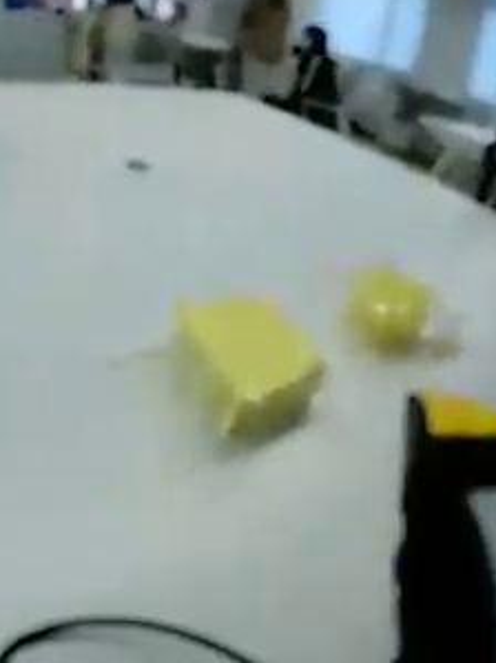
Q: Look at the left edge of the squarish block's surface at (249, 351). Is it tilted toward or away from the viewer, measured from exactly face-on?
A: toward the viewer
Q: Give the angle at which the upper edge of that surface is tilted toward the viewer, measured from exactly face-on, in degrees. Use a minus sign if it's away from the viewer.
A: -47
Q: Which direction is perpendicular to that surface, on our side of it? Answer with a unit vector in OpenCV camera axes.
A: [0.27, -0.73, -0.62]
